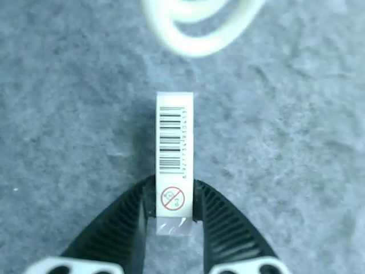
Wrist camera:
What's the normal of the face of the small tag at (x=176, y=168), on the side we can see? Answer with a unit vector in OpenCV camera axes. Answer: x=0.02, y=0.20, z=-0.98
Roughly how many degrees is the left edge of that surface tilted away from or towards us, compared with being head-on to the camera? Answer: 0 degrees
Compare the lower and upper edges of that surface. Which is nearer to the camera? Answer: the upper edge
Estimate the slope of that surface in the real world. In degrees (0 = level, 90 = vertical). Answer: 4 degrees
